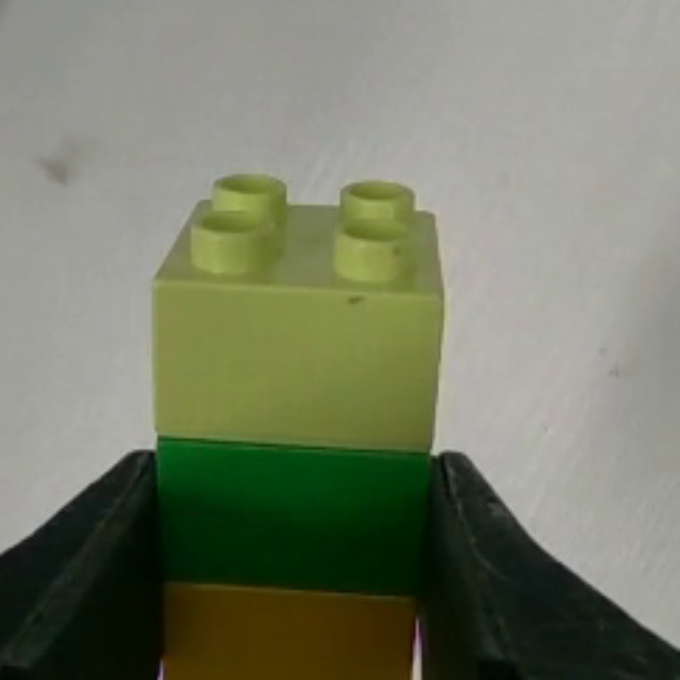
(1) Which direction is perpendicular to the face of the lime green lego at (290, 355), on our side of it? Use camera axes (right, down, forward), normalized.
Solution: x=-0.03, y=0.43, z=-0.90
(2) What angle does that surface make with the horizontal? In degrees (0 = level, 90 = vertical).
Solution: 26 degrees.
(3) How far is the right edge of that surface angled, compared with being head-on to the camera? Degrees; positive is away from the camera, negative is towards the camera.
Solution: -4
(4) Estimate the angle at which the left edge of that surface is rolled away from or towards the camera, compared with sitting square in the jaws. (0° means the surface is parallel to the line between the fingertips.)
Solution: 2 degrees away from the camera.
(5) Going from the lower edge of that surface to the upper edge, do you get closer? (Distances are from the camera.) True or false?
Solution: True.
